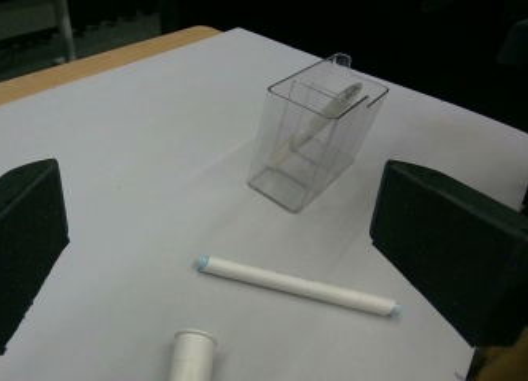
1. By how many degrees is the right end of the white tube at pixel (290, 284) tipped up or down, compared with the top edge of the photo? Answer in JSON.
{"direction": "down", "degrees": 13}
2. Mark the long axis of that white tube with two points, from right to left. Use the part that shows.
(400, 310) and (197, 262)
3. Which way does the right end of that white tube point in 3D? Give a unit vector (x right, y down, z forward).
[0.98, 0.21, 0.06]
